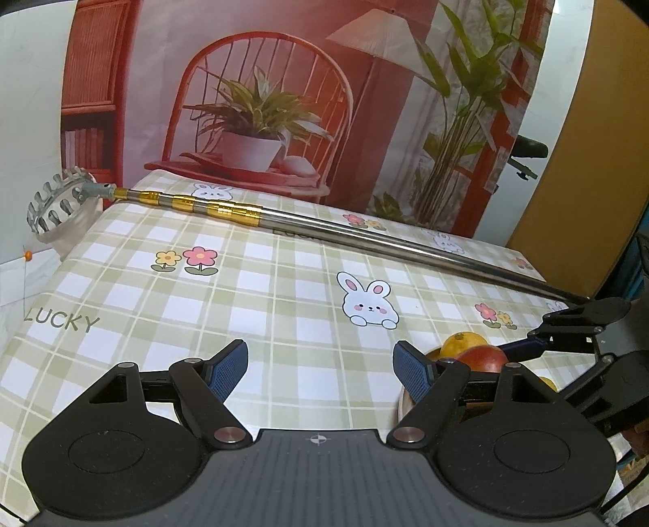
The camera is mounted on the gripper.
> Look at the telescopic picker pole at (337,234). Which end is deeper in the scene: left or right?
The right end
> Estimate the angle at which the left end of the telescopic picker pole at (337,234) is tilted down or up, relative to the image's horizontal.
Up by 13 degrees
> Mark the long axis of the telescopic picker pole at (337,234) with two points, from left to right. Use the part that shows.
(80,187) and (587,303)
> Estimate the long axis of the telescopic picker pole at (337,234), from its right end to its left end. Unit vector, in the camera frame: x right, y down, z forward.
(-0.97, -0.20, -0.16)
